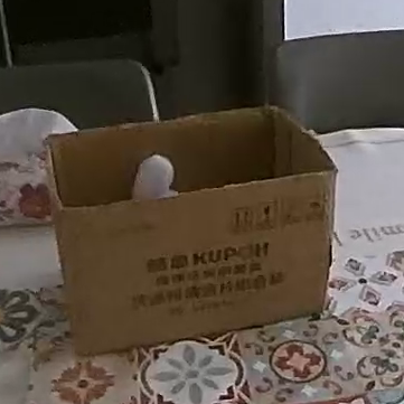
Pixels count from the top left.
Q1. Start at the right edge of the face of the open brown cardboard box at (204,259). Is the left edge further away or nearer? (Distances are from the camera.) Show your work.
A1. Normal (right, down, forward): (0.24, 0.49, -0.84)
Result: nearer

